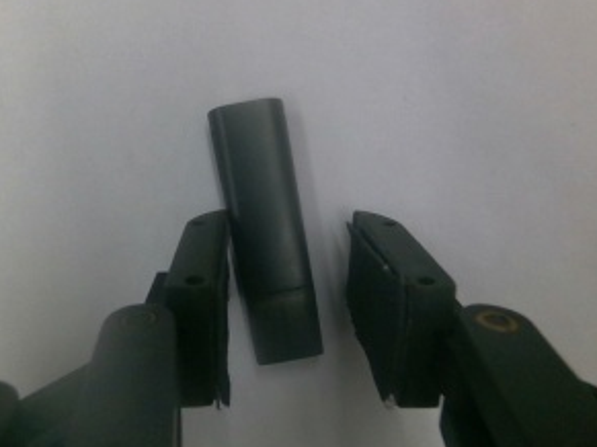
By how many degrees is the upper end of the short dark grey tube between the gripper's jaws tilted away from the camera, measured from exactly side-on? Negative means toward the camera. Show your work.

Ends: upper (x=247, y=101); lower (x=288, y=359)
Axis, lower to upper (right, down, forward): (-0.16, -0.99, 0.00)
Result: 0

